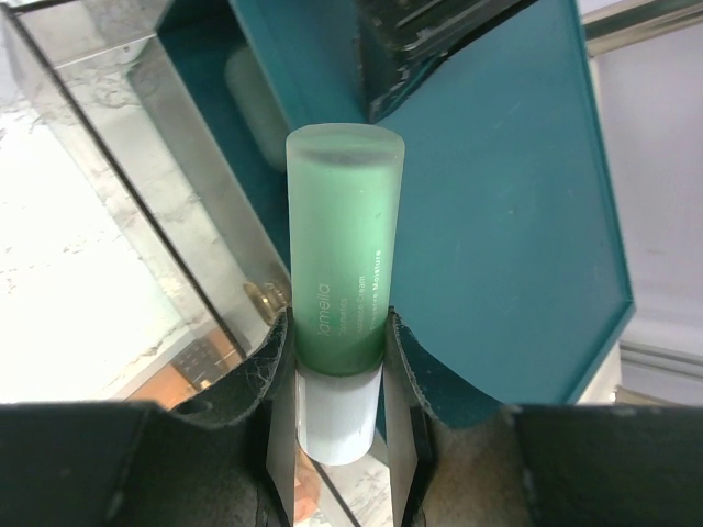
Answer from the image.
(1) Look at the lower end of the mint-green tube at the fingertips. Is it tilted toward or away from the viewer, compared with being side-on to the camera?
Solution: away from the viewer
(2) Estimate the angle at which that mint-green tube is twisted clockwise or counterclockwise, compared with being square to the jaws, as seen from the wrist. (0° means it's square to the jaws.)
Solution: 4 degrees clockwise
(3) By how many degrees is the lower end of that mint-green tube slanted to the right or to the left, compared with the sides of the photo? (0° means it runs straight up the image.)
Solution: 3 degrees to the left
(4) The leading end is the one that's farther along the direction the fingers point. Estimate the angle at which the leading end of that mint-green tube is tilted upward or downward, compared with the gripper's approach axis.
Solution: 69 degrees upward
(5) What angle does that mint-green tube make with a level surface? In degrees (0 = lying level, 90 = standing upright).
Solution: 21 degrees
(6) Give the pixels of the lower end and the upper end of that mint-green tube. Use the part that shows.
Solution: (334,375) and (348,123)
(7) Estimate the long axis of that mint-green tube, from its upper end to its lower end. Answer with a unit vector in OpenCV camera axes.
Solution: (-0.06, 0.88, 0.47)
